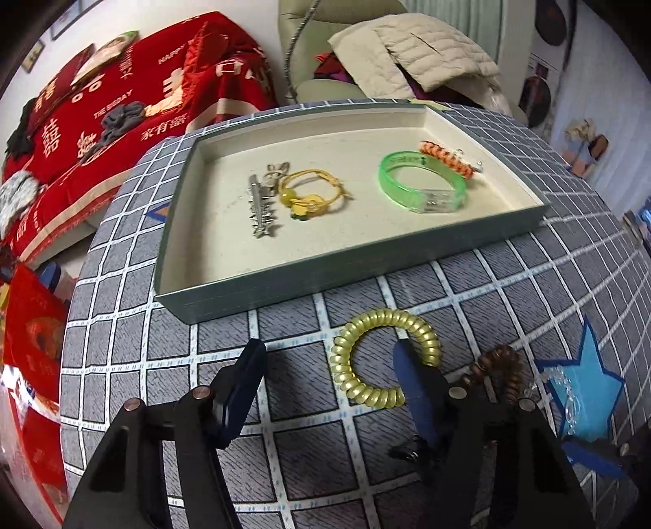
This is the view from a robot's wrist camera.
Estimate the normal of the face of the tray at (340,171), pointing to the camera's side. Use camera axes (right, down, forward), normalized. x=-0.04, y=-0.60, z=-0.80
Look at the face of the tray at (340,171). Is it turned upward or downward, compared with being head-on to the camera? up
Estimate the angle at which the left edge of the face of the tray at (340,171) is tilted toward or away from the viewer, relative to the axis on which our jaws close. 3° away
